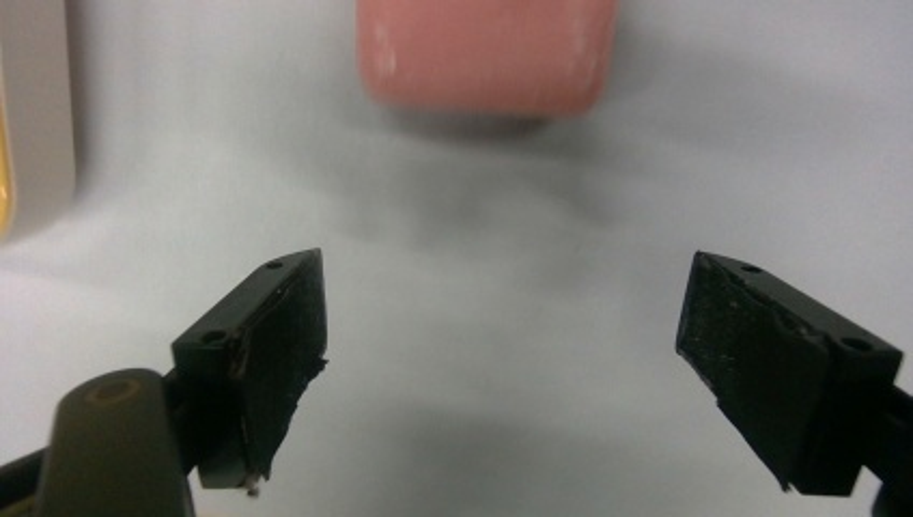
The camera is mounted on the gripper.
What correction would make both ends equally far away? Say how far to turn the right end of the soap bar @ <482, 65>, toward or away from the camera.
turn it toward the camera by 3°
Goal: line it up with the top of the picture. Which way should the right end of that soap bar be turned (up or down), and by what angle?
turn it up by 1°
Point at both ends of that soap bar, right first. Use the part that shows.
<611, 67> and <356, 64>
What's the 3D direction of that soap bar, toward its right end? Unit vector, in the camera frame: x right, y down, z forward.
(1.00, 0.01, 0.00)
